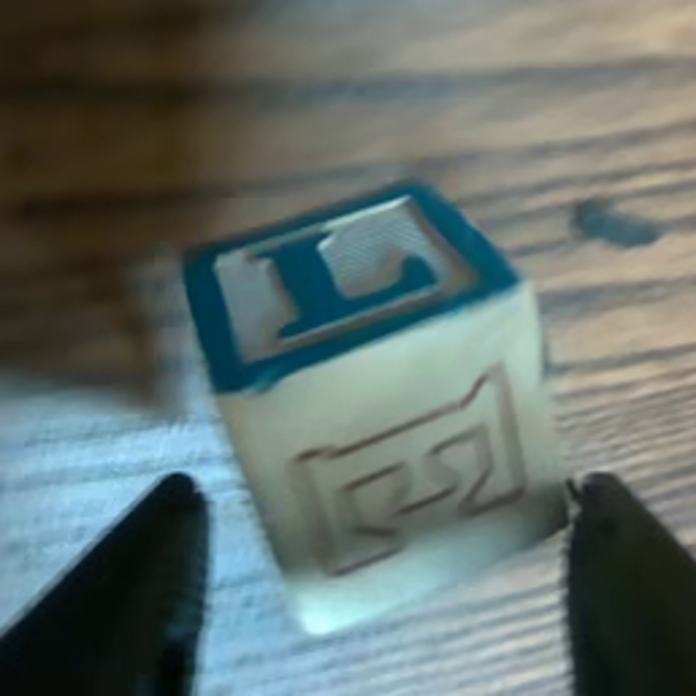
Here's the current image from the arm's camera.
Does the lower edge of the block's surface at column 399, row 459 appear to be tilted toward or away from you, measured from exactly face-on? away
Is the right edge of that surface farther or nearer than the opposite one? farther
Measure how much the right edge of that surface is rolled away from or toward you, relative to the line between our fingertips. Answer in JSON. {"direction": "away", "degrees": 16}
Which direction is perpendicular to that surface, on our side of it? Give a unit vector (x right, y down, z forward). x=0.25, y=0.42, z=-0.87
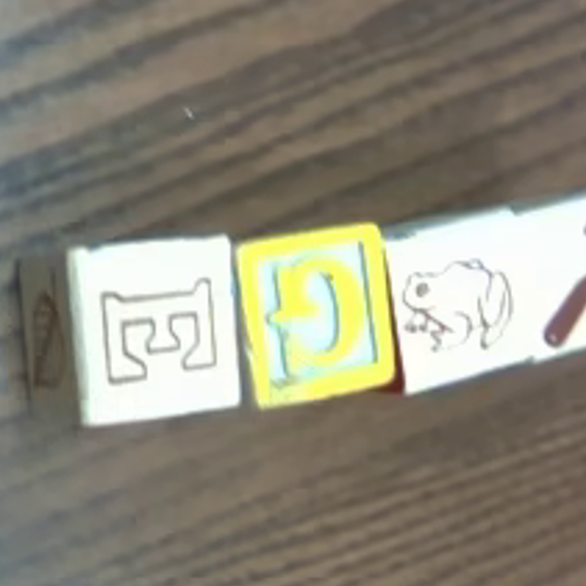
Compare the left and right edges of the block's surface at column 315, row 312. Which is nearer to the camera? the left edge
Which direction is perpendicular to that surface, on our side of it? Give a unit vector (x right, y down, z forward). x=0.56, y=-0.04, z=-0.83
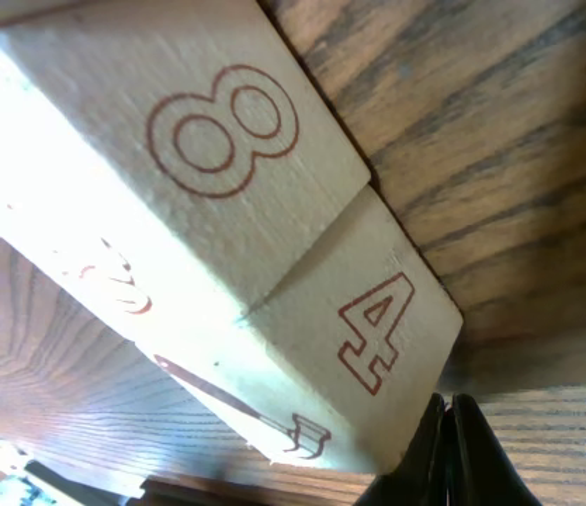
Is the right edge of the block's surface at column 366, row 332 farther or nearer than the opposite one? farther
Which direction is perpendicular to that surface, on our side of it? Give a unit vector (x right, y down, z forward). x=0.56, y=-0.18, z=-0.81
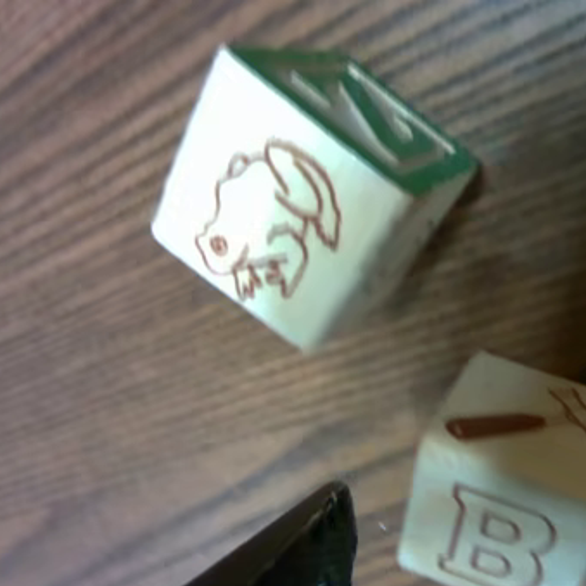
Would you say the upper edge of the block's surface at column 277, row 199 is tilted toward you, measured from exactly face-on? yes
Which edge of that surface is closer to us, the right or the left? the right edge
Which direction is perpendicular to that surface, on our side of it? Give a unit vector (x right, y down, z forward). x=-0.53, y=0.35, z=-0.77
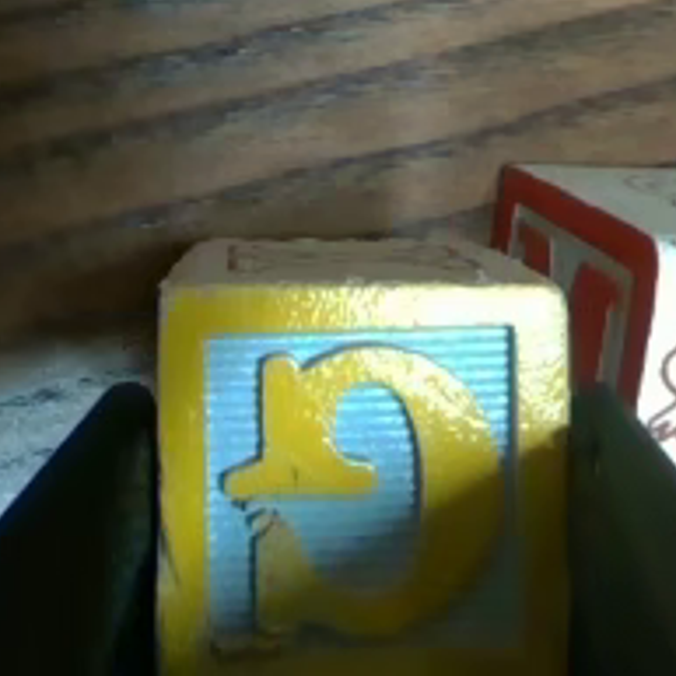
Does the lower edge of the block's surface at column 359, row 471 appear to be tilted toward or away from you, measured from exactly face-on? away
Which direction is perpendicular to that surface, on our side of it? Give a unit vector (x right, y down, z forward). x=0.11, y=0.18, z=-0.98
